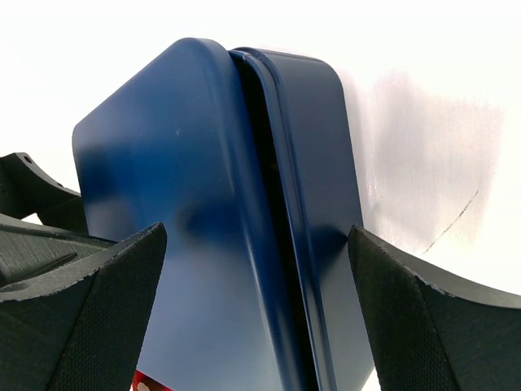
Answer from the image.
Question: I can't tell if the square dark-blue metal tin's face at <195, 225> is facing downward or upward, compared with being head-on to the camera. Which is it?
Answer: Down

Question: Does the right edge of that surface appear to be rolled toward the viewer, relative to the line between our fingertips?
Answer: Yes

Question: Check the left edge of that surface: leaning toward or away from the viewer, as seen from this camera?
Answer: Away

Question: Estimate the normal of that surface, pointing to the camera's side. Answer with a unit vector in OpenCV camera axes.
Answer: [-0.66, 0.21, -0.72]

